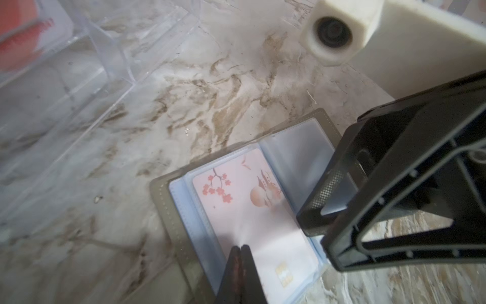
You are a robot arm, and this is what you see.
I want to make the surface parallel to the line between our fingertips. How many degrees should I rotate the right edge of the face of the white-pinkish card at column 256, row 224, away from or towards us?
turn it 19 degrees towards us

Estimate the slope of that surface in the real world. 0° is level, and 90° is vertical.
2 degrees

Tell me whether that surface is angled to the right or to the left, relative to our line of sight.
to the right

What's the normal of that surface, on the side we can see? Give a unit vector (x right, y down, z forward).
[0.33, -0.39, -0.86]

